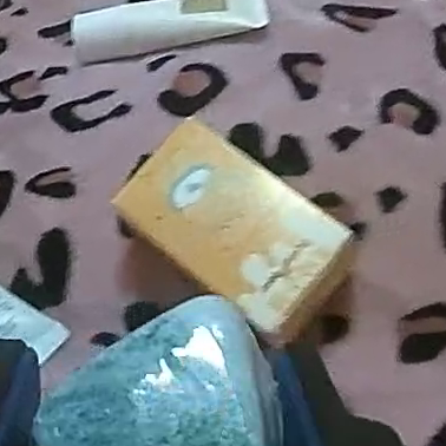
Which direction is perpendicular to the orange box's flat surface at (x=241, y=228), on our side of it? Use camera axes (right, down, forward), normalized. (-0.13, -0.36, -0.92)
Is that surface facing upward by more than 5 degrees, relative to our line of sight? Yes.
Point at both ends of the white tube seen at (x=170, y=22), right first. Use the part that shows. (x=268, y=6) and (x=72, y=41)
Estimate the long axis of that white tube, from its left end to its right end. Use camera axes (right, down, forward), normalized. (0.99, -0.14, -0.09)
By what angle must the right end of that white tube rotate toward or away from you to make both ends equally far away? Turn it 7 degrees away from me.
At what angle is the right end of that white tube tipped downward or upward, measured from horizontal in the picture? 10 degrees up.
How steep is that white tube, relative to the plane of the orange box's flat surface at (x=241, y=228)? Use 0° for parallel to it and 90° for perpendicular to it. 0 degrees.
